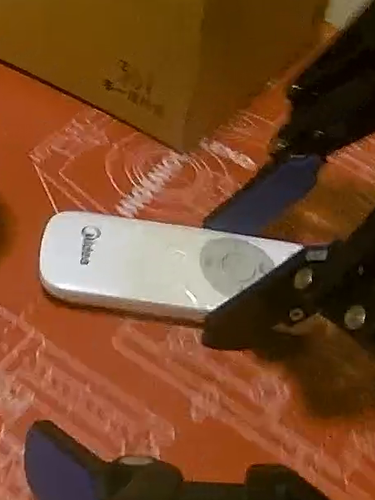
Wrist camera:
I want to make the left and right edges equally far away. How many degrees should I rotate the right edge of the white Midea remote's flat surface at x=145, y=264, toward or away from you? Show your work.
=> Normal (right, down, forward): [0.23, -0.59, -0.78]
Result: Turn it 12 degrees toward me
